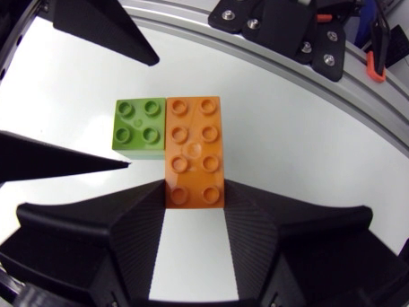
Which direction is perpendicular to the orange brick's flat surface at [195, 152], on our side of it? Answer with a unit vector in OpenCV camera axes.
(0.00, -0.17, -0.99)

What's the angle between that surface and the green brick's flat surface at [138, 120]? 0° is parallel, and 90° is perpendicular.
1 deg

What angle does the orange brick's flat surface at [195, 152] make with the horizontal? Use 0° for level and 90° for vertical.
4 deg

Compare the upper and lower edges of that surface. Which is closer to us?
Lower

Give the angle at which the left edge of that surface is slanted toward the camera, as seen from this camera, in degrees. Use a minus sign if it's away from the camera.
-2

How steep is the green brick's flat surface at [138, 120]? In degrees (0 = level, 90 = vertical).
4 deg

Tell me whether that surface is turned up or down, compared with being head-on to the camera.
Up

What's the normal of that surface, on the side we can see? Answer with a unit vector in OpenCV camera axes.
(0.01, -0.17, -0.98)

